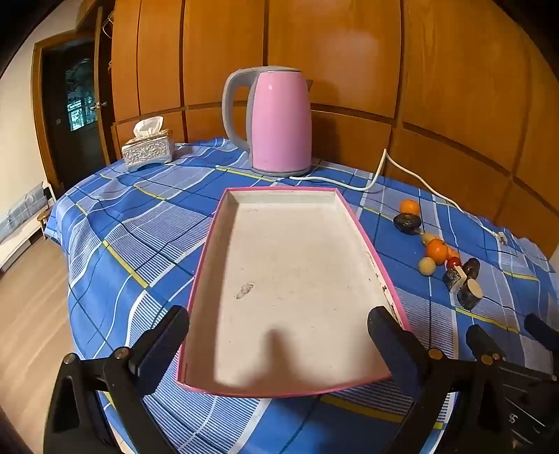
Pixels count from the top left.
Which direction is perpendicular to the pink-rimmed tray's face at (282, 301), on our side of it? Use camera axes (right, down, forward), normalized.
x=0.03, y=-0.81, z=-0.58

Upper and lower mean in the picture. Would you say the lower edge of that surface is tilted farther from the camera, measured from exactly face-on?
nope

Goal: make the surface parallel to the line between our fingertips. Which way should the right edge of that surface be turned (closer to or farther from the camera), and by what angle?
turn it closer to the camera by 1 degree

